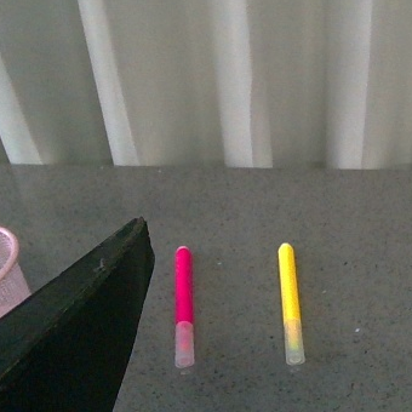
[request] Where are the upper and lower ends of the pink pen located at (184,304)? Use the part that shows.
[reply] (184,246) and (185,367)
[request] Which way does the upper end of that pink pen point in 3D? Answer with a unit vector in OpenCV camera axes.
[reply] x=-0.05, y=-0.64, z=0.76
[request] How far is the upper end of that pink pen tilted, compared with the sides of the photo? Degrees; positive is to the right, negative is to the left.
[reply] 0
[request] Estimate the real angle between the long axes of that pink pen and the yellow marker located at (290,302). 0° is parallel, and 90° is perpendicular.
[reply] 6°.
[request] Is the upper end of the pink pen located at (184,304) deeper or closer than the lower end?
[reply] Deeper.
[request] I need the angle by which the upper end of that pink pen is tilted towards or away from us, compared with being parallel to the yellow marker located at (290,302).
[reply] 1° away from us.
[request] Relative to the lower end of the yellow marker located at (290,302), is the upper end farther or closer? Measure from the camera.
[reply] Farther.
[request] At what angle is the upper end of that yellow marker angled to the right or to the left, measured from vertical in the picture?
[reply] 6° to the left.
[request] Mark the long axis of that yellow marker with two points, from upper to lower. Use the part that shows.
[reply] (284,243) and (296,364)
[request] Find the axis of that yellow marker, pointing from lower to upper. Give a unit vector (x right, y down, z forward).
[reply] x=0.06, y=-0.66, z=0.75
